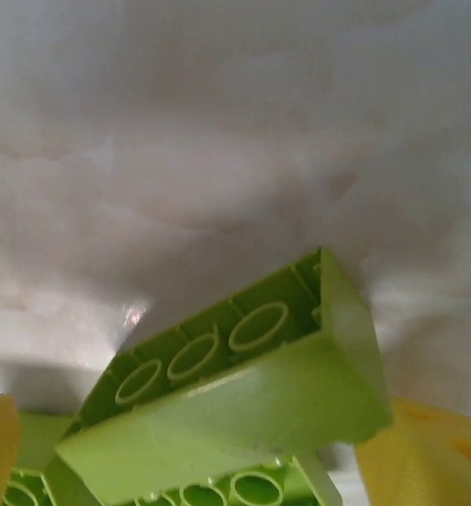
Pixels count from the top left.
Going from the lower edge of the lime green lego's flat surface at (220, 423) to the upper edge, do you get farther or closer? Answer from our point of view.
closer

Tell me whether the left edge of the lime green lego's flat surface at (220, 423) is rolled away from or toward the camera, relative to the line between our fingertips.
away from the camera

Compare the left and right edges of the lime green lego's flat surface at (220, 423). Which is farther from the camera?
the left edge

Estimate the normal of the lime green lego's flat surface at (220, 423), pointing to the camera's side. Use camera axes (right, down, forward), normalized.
[-0.17, 0.40, -0.90]

